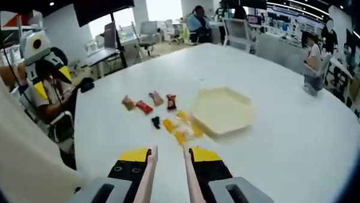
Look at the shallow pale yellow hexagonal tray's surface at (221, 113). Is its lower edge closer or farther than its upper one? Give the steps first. Normal (right, down, forward): (-0.09, -0.78, -0.62)
Result: closer
